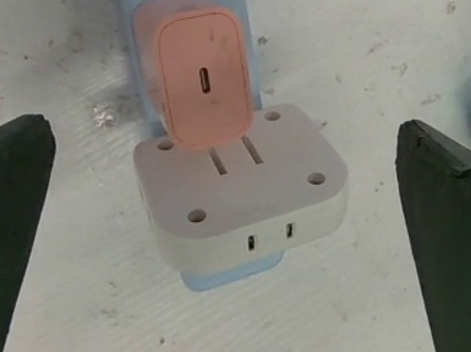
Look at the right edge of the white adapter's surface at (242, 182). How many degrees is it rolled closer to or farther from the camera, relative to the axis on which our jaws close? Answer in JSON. {"direction": "closer", "degrees": 2}
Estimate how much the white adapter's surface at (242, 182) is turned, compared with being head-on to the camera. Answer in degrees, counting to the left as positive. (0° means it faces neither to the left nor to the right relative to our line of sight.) 3
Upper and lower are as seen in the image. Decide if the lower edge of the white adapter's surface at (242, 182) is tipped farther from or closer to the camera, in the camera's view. Closer.
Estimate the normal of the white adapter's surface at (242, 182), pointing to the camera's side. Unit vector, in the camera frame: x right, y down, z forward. (-0.05, -0.73, -0.69)
